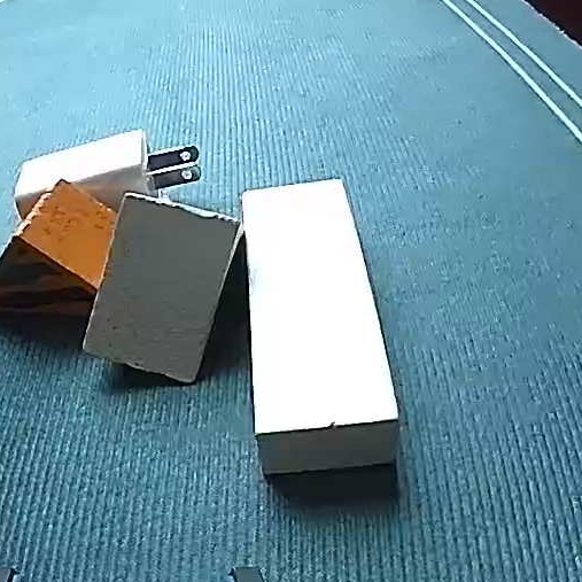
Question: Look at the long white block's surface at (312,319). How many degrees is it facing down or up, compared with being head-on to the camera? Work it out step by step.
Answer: Normal (right, down, forward): (-0.11, -0.75, -0.65)
Result: 47 degrees up

